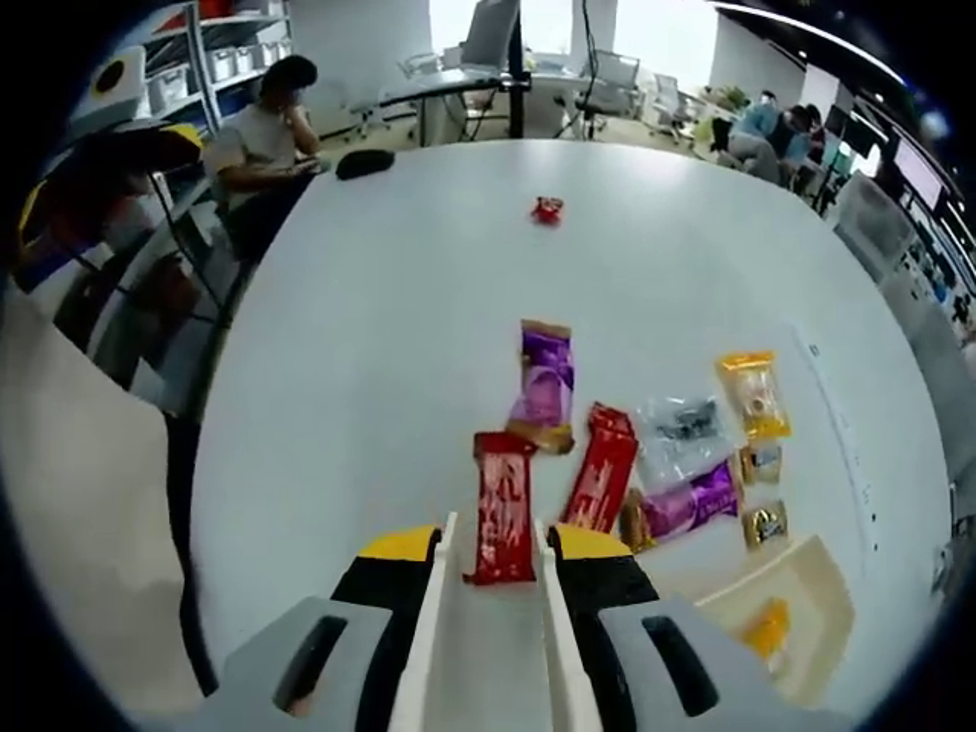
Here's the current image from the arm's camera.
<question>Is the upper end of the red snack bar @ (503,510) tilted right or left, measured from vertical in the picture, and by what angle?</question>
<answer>0 deg</answer>
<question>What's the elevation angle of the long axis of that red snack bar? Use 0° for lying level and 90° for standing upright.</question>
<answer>1 deg</answer>
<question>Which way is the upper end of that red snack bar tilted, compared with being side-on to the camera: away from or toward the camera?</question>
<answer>away</answer>
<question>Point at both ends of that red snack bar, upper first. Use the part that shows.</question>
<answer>(502,433) and (504,585)</answer>
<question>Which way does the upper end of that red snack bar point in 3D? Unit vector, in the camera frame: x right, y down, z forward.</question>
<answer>(0.01, -0.83, 0.56)</answer>
